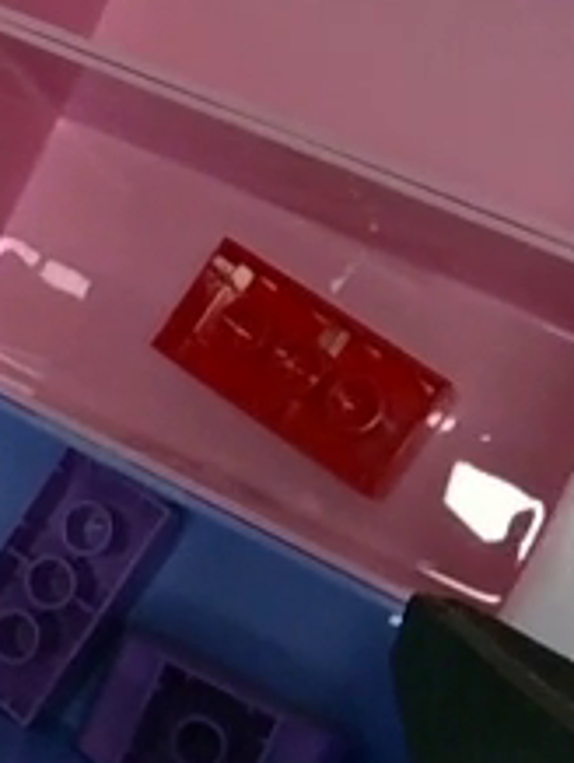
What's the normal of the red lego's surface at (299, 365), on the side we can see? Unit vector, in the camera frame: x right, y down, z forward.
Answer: x=-0.23, y=-0.04, z=-0.97
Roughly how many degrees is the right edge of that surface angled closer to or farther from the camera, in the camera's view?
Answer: 13 degrees closer to the camera
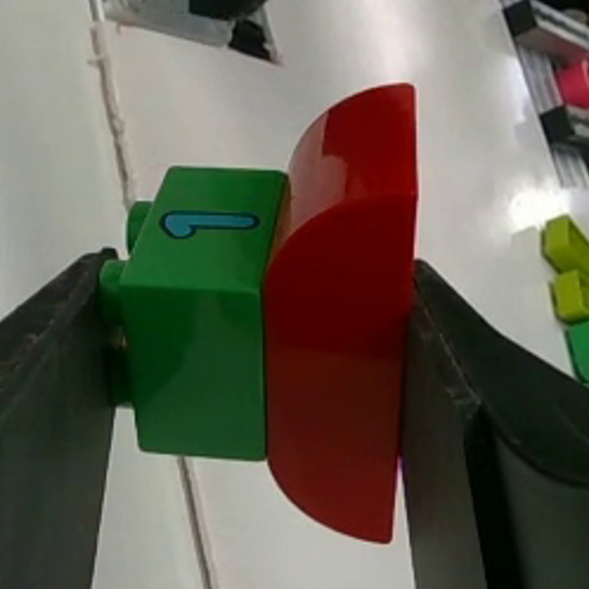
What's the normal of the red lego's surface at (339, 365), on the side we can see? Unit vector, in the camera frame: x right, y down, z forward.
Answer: x=-0.14, y=0.59, z=-0.80
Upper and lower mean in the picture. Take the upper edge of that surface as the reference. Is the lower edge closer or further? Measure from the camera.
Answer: Further
